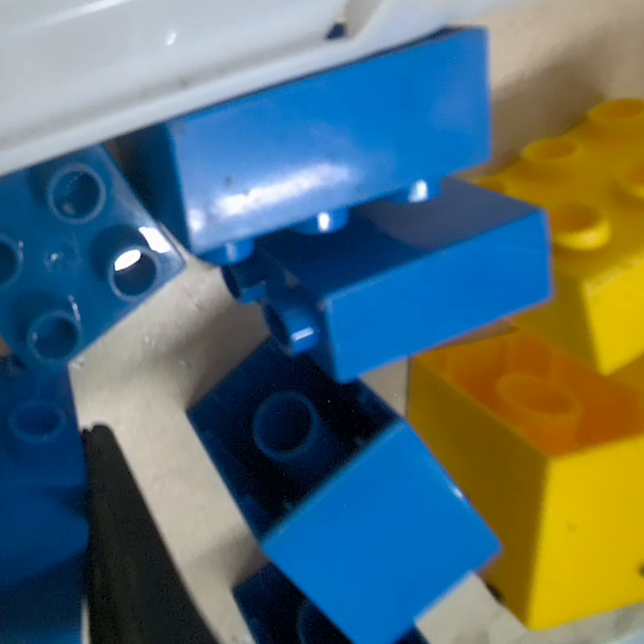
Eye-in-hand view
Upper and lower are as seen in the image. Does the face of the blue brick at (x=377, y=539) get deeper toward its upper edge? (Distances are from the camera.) No
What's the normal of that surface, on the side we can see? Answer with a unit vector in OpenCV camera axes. (0.53, 0.43, -0.73)
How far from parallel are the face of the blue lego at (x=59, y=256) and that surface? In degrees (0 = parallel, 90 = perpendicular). 3°
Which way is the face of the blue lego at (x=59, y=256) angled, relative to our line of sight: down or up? Down
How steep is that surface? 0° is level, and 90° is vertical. 3°
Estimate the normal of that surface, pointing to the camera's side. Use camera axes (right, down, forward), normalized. (0.50, 0.47, -0.73)
